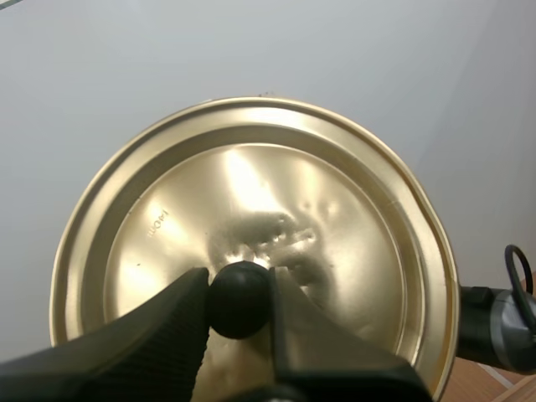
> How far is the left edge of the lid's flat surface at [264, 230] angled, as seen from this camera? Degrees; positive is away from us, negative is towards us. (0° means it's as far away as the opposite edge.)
5
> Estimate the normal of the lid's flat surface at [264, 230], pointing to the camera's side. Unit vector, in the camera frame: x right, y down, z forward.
(-0.08, -0.13, -0.99)
